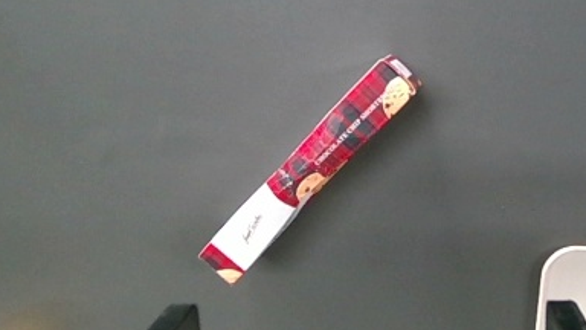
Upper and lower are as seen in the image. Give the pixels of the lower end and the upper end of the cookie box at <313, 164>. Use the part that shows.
<212, 268> and <408, 67>
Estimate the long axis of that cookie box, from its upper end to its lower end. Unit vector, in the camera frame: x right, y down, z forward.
x=-0.65, y=0.68, z=0.33
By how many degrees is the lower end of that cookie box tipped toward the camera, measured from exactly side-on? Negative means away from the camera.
-19
